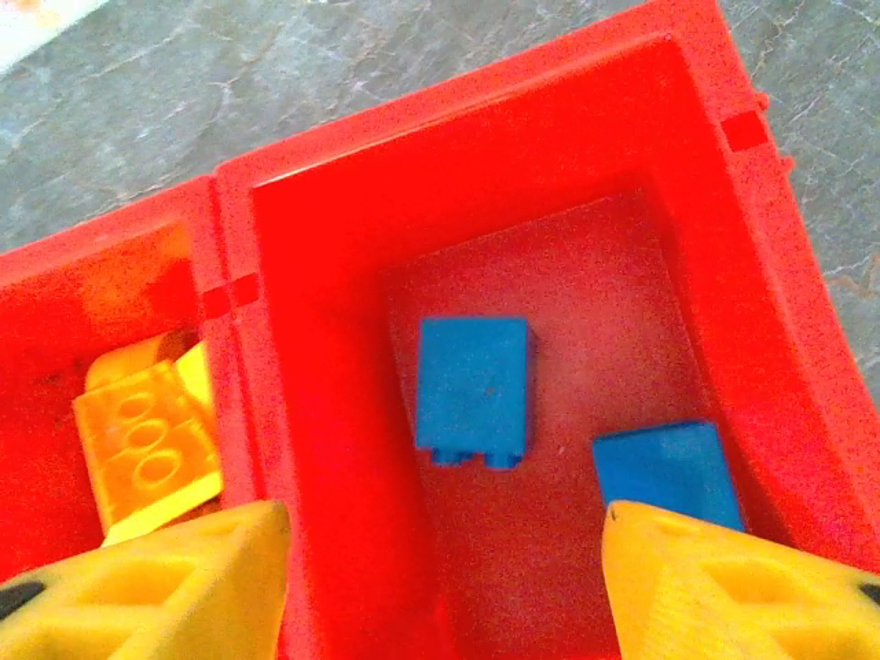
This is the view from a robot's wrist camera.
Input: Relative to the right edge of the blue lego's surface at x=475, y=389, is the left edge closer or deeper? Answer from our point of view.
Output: deeper
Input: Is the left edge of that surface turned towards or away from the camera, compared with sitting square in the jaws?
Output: away
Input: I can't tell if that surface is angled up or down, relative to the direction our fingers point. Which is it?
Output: up
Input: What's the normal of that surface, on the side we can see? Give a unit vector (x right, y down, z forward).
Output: (-0.26, -0.16, -0.95)
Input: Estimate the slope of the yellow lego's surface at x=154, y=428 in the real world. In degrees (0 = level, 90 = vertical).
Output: 38°
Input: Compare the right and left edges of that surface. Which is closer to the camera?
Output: right
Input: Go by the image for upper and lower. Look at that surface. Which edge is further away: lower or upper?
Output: upper
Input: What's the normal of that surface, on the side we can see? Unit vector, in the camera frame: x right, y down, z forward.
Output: (-0.08, -0.73, -0.68)
